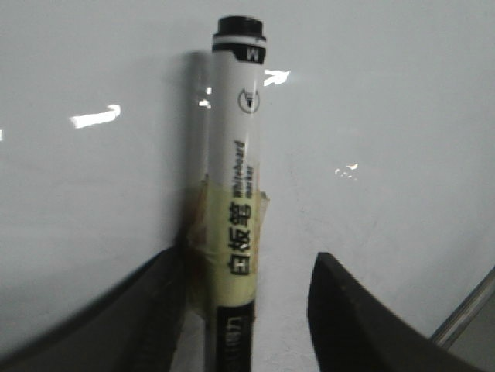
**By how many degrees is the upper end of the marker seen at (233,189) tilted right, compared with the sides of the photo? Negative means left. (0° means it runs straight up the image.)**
1

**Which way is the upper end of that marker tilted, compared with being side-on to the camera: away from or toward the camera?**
toward

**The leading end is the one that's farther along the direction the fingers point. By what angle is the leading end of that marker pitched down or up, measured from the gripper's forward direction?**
74° up

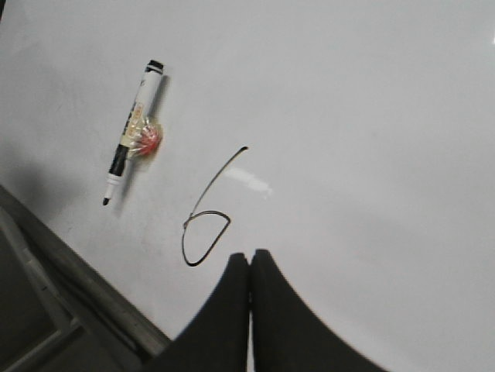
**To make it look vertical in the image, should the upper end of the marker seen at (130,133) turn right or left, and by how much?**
turn it 21° left

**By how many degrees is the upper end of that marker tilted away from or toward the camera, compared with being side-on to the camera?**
6° toward

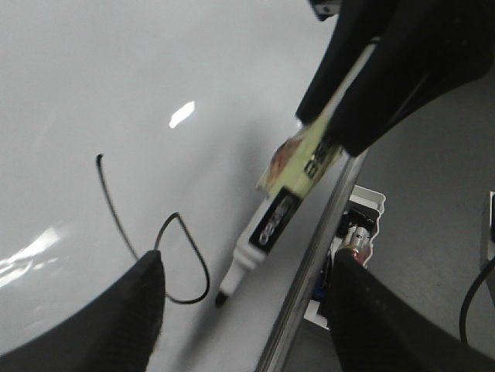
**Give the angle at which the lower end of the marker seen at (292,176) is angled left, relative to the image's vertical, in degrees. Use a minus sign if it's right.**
30

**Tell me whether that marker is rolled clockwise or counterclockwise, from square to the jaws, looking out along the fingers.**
clockwise

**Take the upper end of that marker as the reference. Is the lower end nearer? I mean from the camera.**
yes

